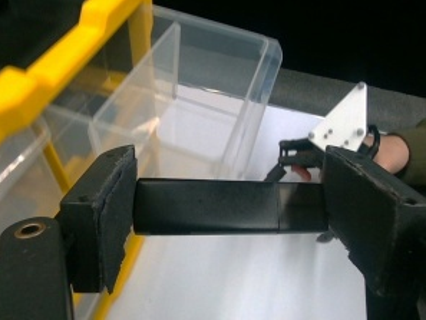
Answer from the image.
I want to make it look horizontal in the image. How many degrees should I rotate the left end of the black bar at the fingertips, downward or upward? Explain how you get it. Ends: left (134, 206); right (326, 210)
Result: Turn it 1° downward.
